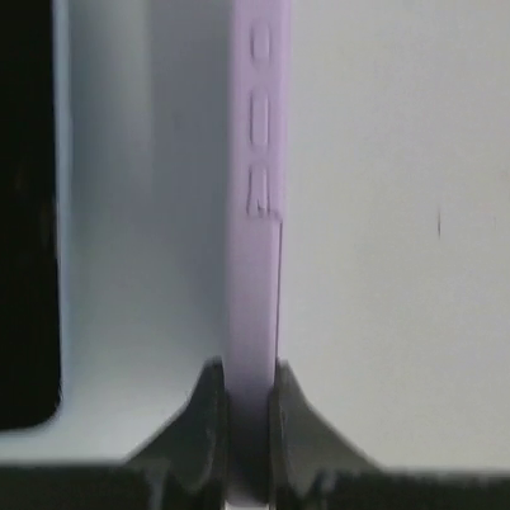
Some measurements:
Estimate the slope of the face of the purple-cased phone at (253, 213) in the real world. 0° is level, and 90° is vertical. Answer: 20°
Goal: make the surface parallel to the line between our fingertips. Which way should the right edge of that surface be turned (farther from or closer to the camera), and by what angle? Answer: 0°
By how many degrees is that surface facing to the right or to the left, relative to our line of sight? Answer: 0°
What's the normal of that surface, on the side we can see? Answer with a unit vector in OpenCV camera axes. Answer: [0.00, 0.15, -0.99]
